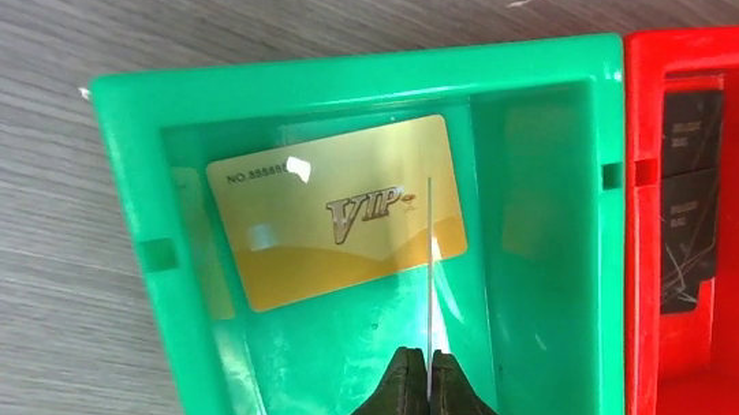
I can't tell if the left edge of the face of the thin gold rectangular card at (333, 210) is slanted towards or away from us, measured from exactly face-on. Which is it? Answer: towards us
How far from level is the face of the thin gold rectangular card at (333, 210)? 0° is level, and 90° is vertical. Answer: 1 degree
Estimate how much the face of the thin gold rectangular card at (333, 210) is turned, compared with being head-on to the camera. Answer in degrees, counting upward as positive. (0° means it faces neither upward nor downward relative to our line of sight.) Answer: -6
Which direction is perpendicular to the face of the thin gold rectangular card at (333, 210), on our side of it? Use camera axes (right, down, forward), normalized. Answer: [0.21, 0.09, -0.97]
